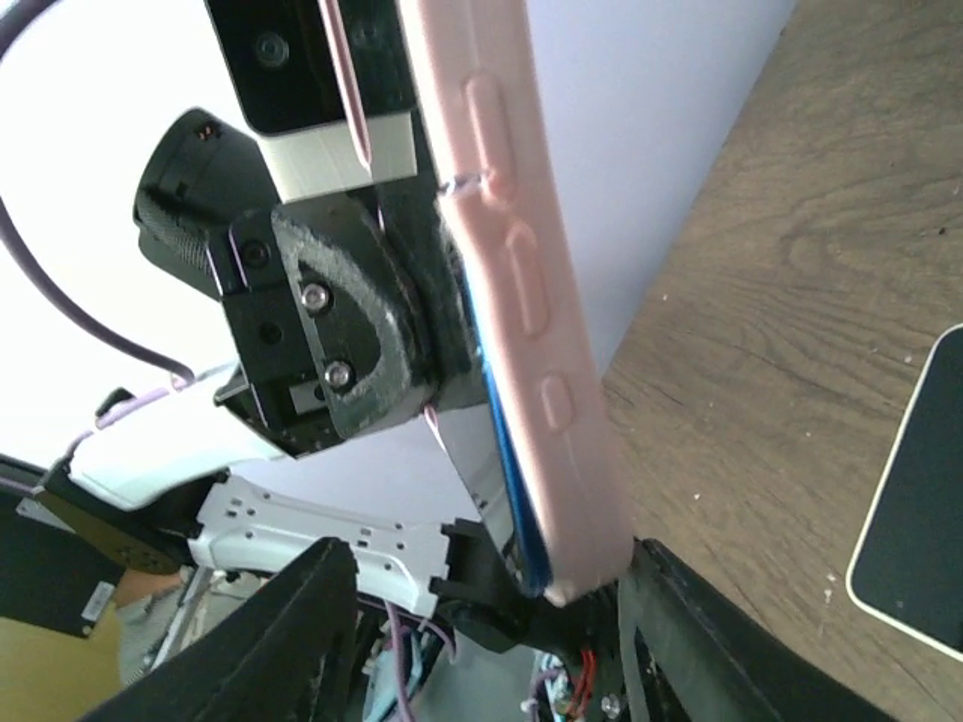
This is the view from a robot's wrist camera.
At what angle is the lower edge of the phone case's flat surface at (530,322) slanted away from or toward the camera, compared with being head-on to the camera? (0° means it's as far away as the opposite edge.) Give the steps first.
Normal (right, down, forward): (0.31, 0.29, -0.91)
Result: away from the camera by 15 degrees
